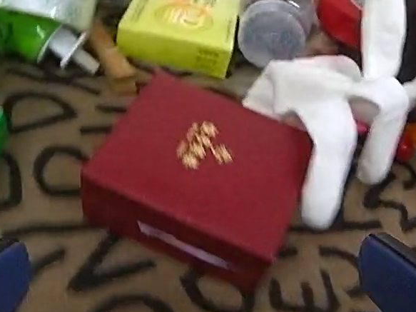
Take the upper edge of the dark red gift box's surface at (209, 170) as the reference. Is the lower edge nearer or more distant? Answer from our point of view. Nearer.
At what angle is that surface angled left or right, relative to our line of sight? 12 degrees right.
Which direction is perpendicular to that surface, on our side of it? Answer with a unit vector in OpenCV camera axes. (0.17, -0.56, -0.81)
